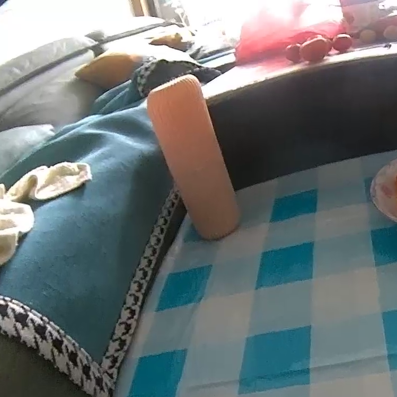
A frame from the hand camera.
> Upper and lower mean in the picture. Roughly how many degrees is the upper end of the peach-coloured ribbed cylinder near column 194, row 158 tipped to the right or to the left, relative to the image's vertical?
20 degrees left.
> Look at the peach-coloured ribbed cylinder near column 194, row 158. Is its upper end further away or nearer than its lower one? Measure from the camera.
Nearer.
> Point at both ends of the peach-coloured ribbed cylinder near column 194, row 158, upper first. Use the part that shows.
column 168, row 82 and column 225, row 235
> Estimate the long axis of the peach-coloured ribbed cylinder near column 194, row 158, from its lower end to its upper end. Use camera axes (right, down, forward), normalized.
[-0.39, -0.84, -0.37]
